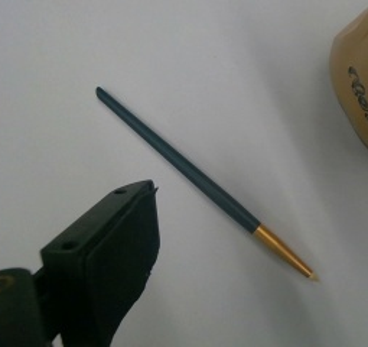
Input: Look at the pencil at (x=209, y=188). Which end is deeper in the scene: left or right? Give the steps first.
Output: Ends: left (x=95, y=89); right (x=315, y=279)
Axis, right to left (right, down, forward): (-0.72, -0.64, 0.24)
Result: Left.
